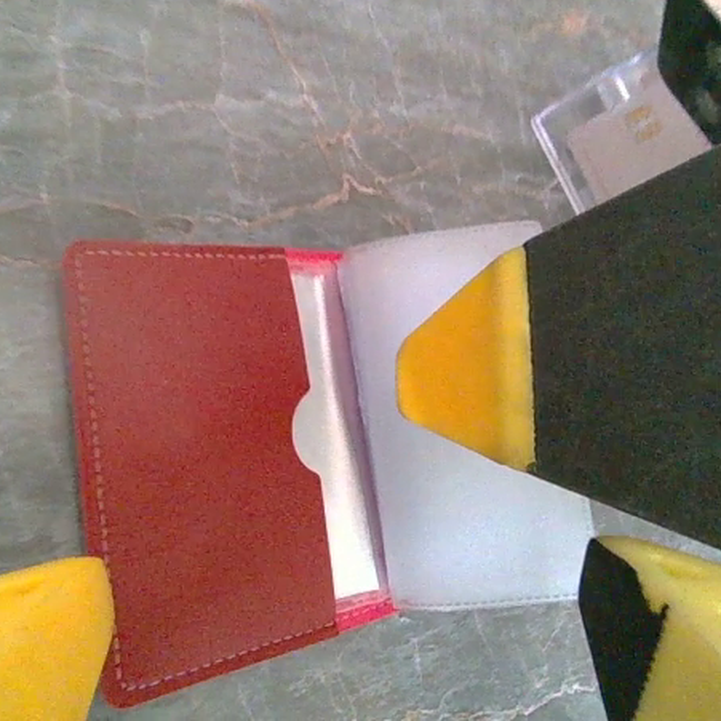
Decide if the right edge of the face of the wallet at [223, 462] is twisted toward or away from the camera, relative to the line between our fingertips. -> Away from the camera
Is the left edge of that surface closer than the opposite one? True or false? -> True
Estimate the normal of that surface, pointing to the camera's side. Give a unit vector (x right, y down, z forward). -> x=0.50, y=-0.19, z=-0.84
